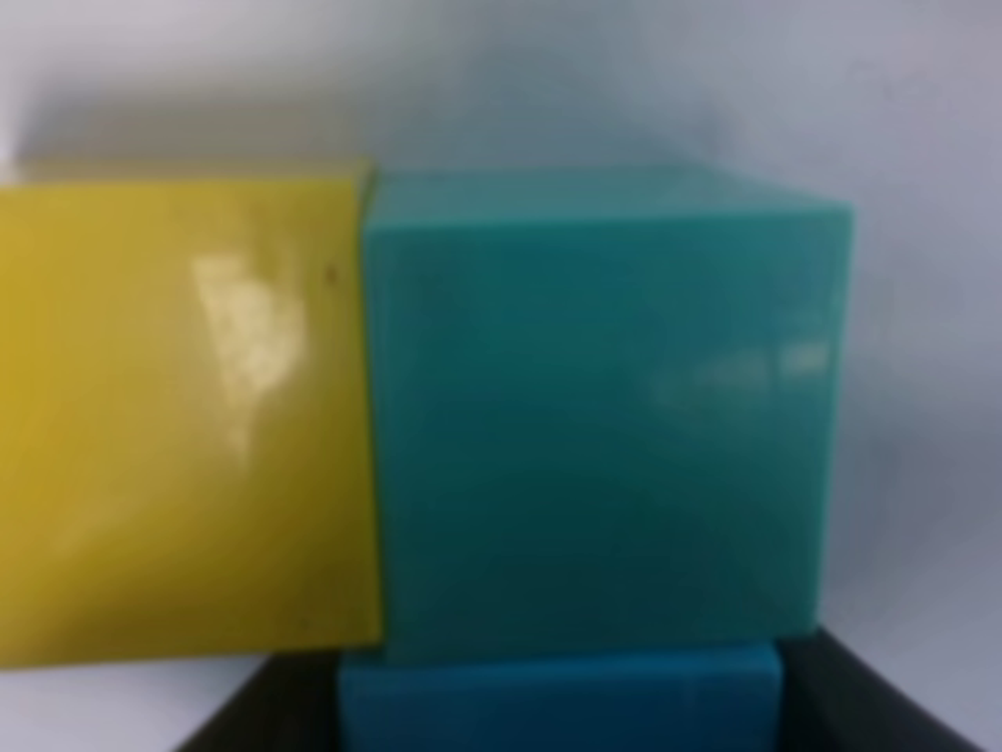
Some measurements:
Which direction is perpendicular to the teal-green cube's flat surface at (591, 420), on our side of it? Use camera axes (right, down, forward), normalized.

[0.07, 0.31, -0.95]

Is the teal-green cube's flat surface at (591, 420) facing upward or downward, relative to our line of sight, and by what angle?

21 deg downward.

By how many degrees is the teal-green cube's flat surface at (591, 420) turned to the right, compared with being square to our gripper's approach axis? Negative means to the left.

2

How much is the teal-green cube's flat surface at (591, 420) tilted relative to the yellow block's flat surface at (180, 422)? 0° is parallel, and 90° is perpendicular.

2 deg.

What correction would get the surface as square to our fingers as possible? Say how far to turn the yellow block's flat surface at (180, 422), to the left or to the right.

Turn it 2 deg to the left.

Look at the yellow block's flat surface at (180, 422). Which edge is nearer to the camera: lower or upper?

The upper edge.

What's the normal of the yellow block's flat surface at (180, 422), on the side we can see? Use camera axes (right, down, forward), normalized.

[0.07, 0.29, -0.96]

